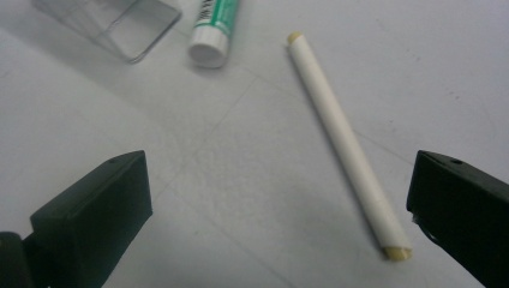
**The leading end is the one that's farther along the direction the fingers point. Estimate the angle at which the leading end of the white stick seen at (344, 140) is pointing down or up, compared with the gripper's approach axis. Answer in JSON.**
{"direction": "up", "degrees": 51}

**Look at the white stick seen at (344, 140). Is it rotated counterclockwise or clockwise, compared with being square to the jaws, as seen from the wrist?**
counterclockwise

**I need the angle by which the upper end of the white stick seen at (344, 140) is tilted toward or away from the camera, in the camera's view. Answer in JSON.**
{"direction": "away", "degrees": 16}

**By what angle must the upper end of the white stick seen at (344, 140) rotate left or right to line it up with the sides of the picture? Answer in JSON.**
{"turn": "right", "degrees": 26}

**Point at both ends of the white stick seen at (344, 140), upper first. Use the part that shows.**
(292, 34) and (401, 260)

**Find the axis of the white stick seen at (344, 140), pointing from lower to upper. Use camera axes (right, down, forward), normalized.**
x=-0.31, y=-0.89, z=0.34

